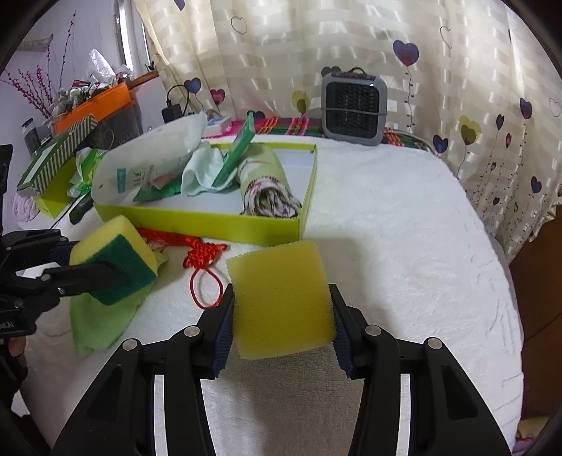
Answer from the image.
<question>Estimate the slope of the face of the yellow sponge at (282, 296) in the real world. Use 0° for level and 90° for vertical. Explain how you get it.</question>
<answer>Normal (right, down, forward): (-0.12, -0.60, -0.79)
Up: (-0.07, -0.70, -0.71)
Result: 8°.</answer>
